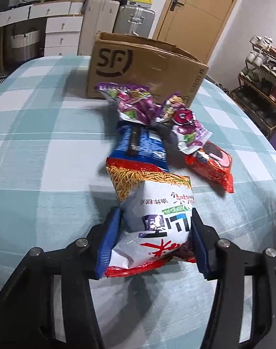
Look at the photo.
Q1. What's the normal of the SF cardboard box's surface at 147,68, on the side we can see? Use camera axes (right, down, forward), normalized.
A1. x=0.18, y=0.79, z=-0.58

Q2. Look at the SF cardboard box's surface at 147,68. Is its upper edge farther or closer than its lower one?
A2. Closer.

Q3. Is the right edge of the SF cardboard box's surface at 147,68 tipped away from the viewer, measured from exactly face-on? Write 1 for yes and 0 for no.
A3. 1

